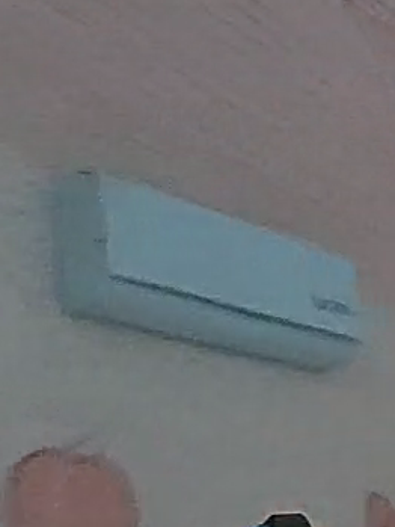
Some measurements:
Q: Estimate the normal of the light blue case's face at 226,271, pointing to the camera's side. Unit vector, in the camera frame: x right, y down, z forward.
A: [0.62, -0.45, -0.64]
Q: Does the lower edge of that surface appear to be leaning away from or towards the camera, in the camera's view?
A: towards
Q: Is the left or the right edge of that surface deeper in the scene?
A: right
